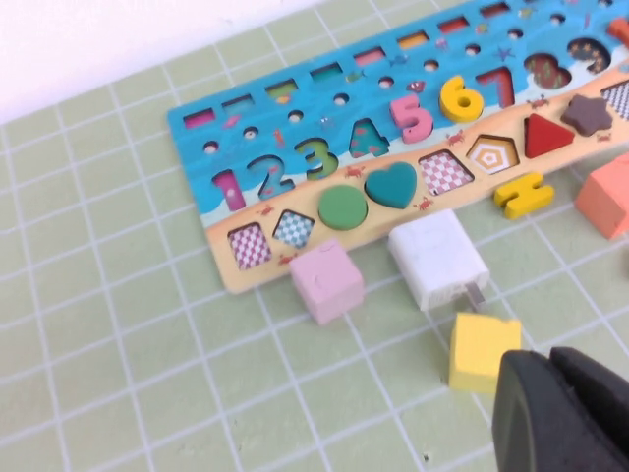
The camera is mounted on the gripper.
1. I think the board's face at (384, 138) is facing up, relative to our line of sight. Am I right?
Yes
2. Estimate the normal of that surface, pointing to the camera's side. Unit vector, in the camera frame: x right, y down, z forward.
(-0.12, -0.53, -0.84)
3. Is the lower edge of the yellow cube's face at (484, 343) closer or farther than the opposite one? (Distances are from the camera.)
Closer
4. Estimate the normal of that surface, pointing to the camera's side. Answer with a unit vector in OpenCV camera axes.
(-0.10, -0.49, -0.86)
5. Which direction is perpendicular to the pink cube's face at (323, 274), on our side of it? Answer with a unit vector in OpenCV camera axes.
(-0.11, -0.51, -0.85)
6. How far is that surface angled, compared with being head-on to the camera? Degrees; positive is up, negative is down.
27
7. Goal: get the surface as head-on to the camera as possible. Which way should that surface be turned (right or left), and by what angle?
Turn it right by 6°
